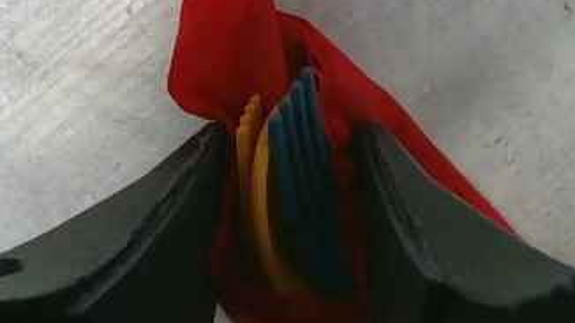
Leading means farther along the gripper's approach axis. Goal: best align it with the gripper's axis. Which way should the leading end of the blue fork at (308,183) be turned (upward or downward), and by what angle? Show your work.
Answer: Ends: upper (293,70); lower (325,303)
Axis, lower to upper (right, down, forward): (-0.14, -0.98, -0.15)
Fingers: (0.04, -0.86, 0.51)
Result: turn it 40° downward
